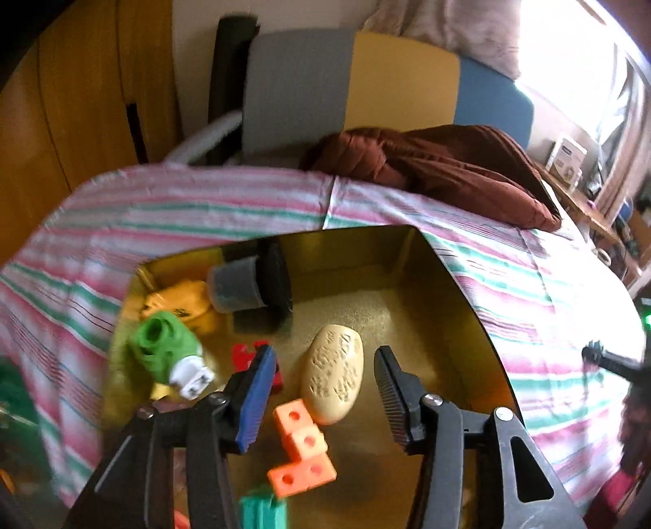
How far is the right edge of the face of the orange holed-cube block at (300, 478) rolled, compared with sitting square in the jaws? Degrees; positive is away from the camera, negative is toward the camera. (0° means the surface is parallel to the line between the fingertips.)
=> 4
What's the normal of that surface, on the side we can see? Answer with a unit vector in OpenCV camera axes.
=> x=0.09, y=-0.61, z=-0.79
